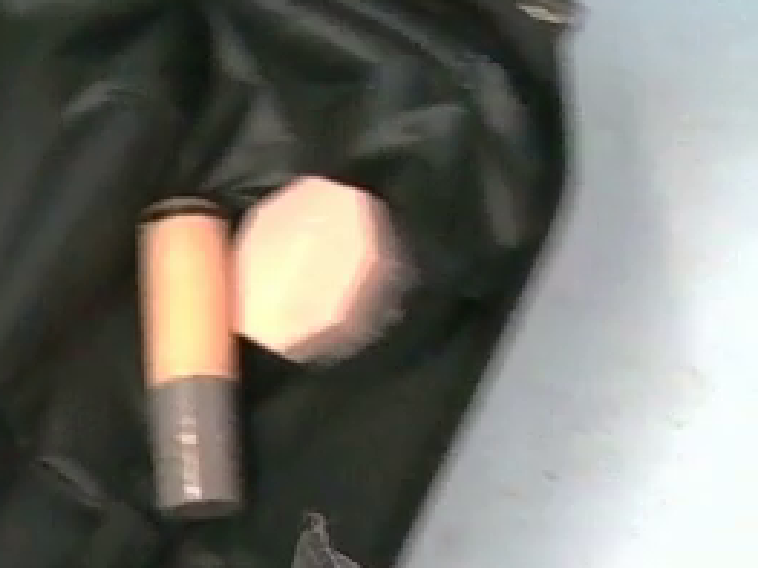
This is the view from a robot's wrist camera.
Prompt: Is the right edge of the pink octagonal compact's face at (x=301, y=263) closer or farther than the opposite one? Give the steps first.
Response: Normal (right, down, forward): (-0.52, -0.39, -0.76)
Result: closer

